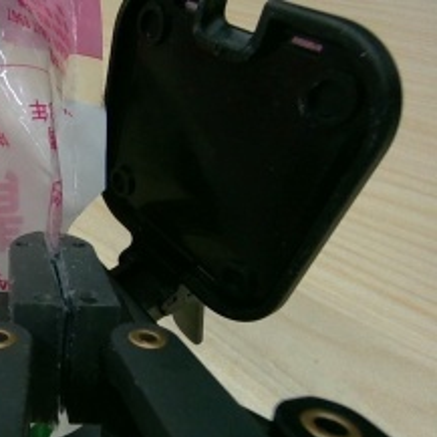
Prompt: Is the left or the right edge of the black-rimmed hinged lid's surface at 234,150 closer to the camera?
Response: right

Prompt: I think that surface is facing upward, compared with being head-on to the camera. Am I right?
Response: no

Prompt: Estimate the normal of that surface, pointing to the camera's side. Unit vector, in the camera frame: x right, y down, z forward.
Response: [-0.69, 0.28, -0.67]

